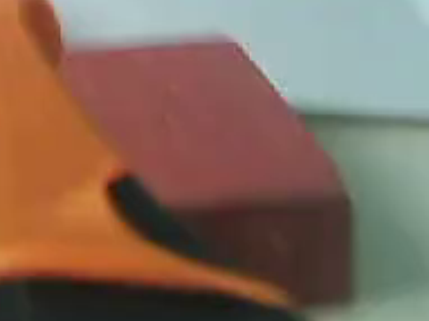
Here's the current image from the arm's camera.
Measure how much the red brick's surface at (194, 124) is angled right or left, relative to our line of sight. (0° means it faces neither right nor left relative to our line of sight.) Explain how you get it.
Normal (right, down, forward): (0.08, -0.82, -0.57)
Result: right by 8 degrees
